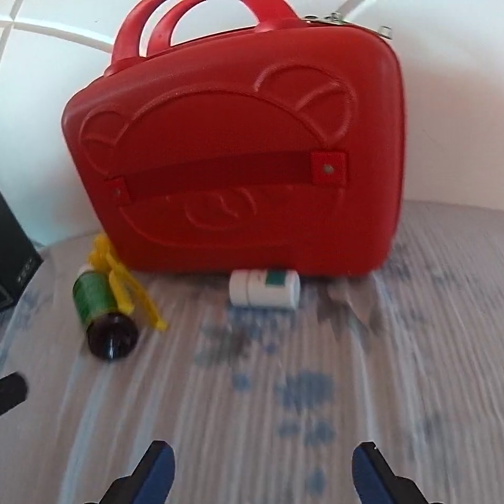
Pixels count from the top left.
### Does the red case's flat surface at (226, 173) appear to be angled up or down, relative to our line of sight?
Down

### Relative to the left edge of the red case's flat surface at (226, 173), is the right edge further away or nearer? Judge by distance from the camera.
Nearer

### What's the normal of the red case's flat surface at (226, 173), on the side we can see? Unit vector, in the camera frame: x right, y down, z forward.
(-0.26, 0.55, -0.79)

